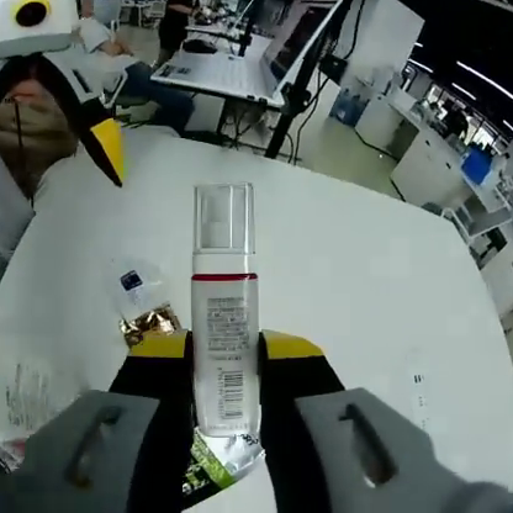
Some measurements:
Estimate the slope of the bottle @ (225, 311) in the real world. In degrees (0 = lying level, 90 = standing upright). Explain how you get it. Ends: upper (222, 184); lower (228, 435)
Axis, lower to upper (right, down, forward): x=-0.04, y=-1.00, z=0.06
Up: x=0.34, y=-0.56, z=-0.75
Result: 30 deg
